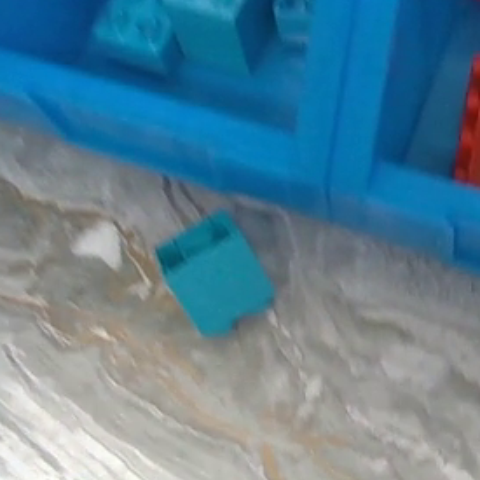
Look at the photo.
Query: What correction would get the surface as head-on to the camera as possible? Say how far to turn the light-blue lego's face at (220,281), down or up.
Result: turn it 24° up
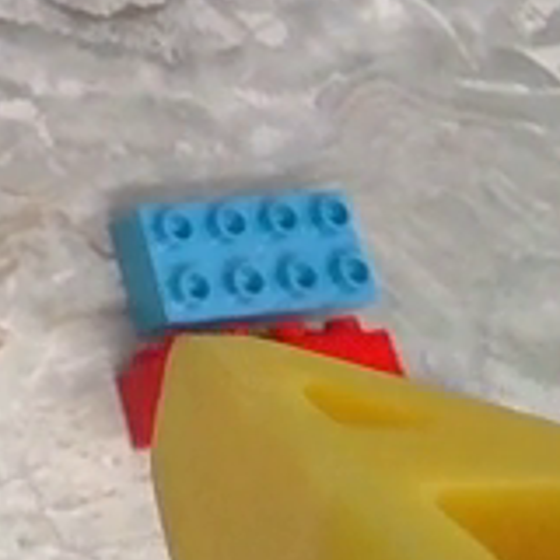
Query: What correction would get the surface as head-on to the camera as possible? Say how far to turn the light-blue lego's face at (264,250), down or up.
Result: turn it 22° down
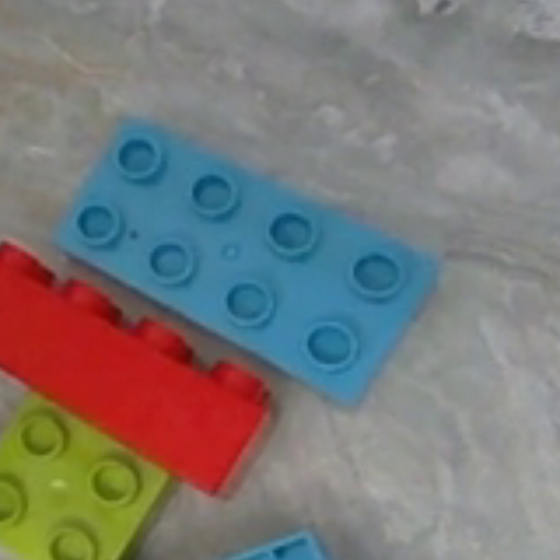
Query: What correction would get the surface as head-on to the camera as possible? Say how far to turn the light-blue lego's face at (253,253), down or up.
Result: turn it 11° down
